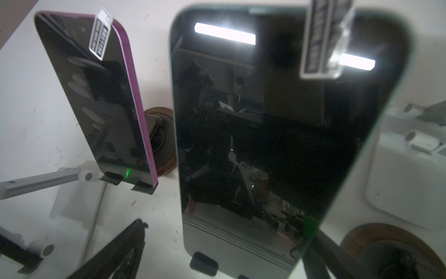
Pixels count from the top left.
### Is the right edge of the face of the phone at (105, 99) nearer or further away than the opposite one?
nearer

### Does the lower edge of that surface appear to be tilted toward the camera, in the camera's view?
no

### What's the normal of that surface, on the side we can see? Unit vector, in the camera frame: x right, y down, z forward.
(-0.24, 0.53, -0.82)

